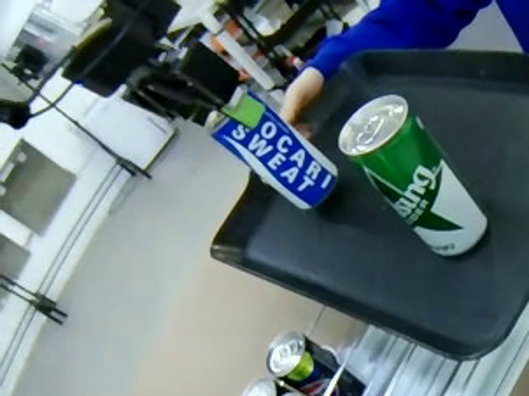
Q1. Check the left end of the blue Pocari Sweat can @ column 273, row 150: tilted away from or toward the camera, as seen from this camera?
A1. Toward the camera

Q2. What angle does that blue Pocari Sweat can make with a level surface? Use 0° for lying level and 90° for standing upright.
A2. 84°

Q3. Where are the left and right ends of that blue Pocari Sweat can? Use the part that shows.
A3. column 220, row 105 and column 326, row 196

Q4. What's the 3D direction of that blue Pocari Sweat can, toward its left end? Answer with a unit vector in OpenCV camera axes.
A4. x=-0.66, y=-0.51, z=-0.55

